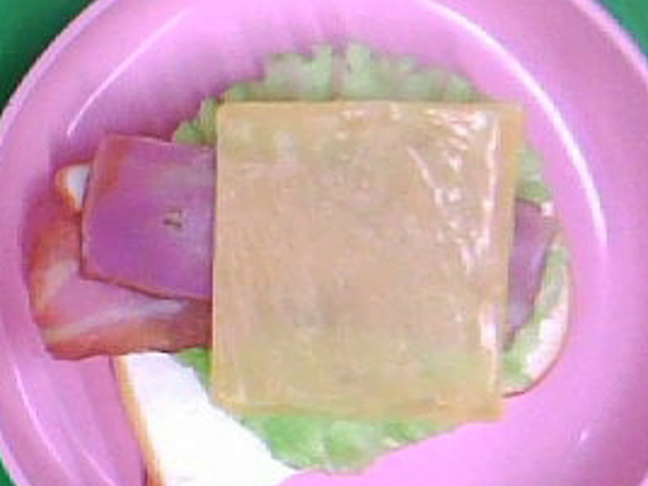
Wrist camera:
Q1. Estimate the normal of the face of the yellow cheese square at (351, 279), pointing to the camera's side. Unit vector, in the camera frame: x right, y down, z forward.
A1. (0.34, 0.08, -0.94)

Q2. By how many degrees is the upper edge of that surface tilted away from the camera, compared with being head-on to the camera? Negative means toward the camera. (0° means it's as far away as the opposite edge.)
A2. -7

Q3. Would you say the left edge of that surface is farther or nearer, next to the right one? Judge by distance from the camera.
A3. Nearer

